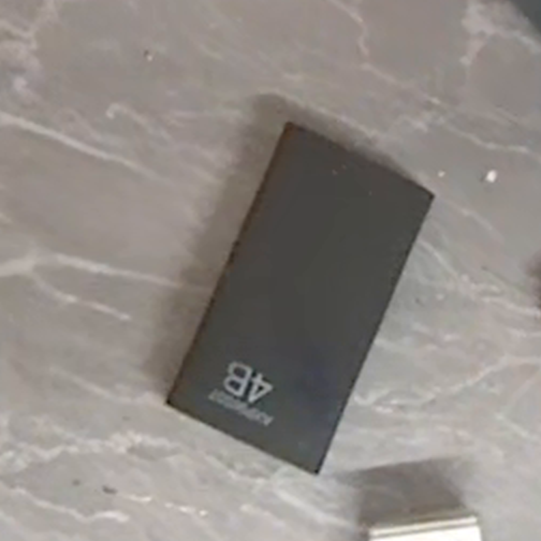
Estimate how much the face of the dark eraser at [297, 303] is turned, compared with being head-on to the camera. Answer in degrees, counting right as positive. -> 4
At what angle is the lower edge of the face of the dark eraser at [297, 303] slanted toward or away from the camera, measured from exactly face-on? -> 6° toward
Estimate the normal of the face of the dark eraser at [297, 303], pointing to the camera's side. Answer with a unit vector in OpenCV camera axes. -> [0.05, -0.12, -0.99]
